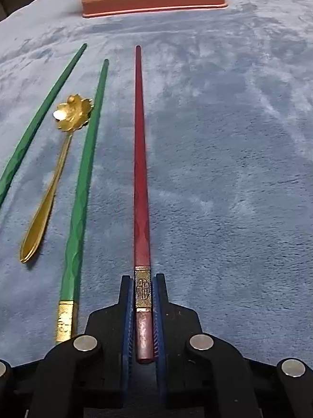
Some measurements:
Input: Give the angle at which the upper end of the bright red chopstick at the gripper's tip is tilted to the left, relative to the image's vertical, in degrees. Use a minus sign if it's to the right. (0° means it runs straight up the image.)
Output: 1
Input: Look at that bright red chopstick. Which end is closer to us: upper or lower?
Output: Lower
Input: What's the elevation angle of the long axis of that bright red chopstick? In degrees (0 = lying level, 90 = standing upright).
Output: 3 deg
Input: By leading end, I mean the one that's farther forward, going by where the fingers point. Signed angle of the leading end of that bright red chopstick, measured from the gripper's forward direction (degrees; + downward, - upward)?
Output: -40
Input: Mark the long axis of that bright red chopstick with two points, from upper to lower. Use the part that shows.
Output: (138, 46) and (145, 362)
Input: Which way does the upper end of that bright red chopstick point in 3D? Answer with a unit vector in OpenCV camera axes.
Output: x=-0.05, y=-0.82, z=0.58
